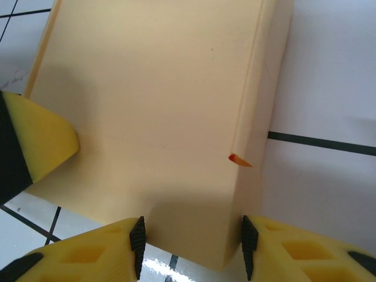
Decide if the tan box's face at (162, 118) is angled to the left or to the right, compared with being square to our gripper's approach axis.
Left

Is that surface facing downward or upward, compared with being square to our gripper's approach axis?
Up

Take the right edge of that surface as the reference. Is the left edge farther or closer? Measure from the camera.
Farther

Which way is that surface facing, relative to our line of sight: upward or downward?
Up

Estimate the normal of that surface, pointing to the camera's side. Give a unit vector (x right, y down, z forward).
[-0.40, -0.18, -0.90]

